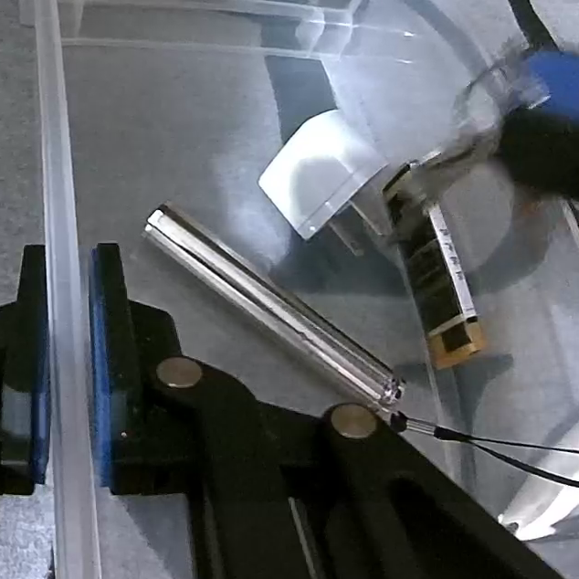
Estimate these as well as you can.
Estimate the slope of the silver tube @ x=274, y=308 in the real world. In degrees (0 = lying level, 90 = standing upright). 3°
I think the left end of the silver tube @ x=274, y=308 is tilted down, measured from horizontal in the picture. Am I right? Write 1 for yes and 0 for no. 0
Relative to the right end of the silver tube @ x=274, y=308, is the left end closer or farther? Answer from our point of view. closer
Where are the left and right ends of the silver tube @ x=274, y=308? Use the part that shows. x=150, y=215 and x=398, y=399
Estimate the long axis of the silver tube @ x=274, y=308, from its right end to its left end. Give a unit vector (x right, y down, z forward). x=-0.79, y=-0.59, z=-0.17
